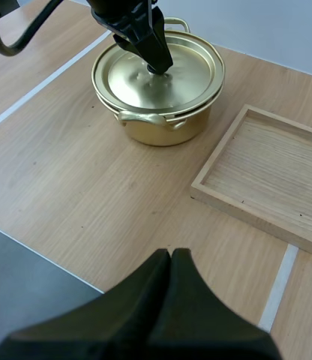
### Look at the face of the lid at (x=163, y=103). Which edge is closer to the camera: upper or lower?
The lower edge.

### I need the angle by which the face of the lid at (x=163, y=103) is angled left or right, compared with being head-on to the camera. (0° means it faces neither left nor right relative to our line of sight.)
Left by 7 degrees.

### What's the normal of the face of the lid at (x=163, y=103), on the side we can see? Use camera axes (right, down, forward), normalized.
[-0.12, -0.56, -0.82]

